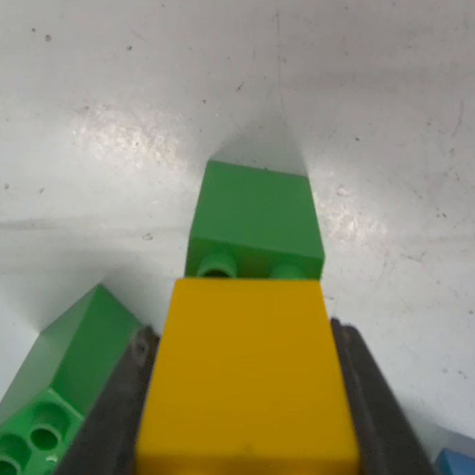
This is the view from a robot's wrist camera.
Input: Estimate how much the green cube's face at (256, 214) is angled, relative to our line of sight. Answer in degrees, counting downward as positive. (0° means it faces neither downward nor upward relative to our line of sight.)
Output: -52
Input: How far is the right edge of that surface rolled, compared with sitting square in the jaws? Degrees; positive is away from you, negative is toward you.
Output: 9
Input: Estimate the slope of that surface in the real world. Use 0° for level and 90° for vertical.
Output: 82 degrees
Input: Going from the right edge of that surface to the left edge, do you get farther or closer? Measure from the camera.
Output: Closer
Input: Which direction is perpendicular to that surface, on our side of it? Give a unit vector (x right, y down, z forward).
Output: (0.15, -0.75, -0.64)
